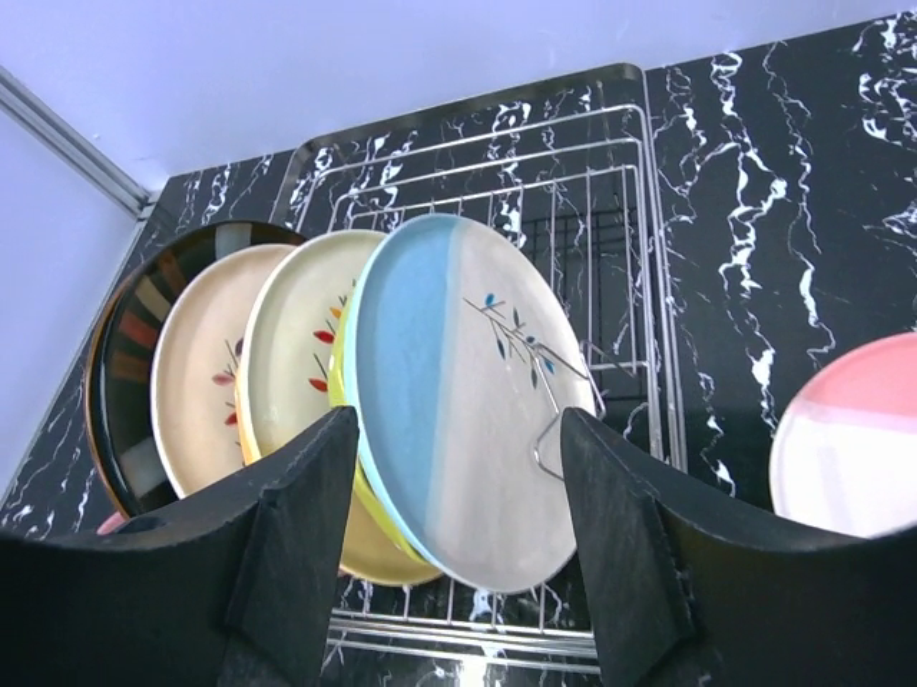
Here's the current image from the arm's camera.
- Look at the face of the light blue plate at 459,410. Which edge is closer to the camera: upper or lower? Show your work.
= Normal (right, down, forward): (0.72, -0.28, -0.63)
Result: Lower
